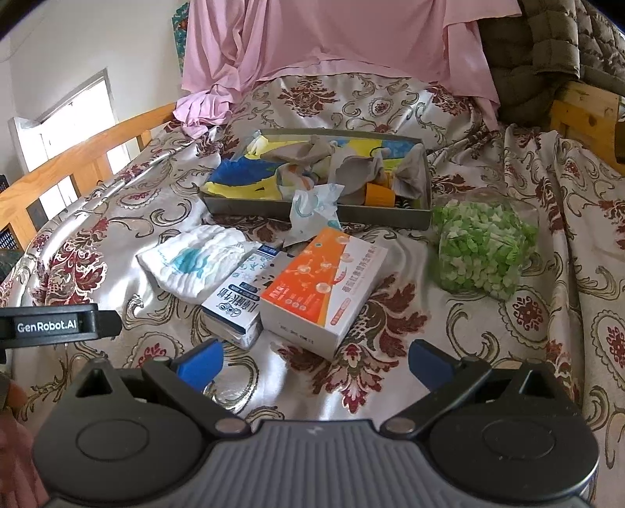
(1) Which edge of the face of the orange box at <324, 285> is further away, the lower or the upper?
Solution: the upper edge
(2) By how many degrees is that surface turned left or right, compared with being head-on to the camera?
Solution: 6° right
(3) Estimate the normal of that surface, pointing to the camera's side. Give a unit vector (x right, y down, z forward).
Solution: x=0.05, y=-0.77, z=-0.64
